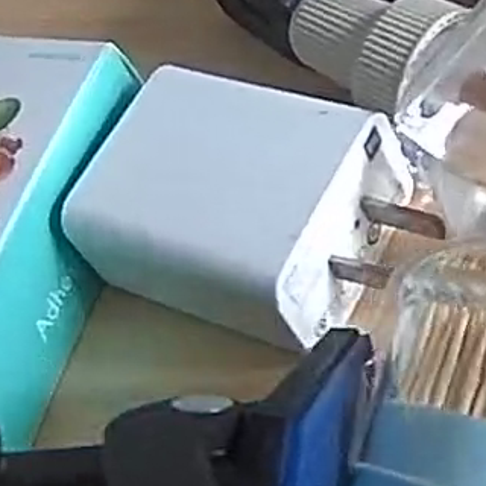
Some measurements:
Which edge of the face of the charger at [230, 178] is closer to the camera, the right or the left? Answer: right
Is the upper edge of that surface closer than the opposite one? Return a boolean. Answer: false
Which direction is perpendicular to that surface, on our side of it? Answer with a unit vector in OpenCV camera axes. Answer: [-0.38, -0.51, -0.77]
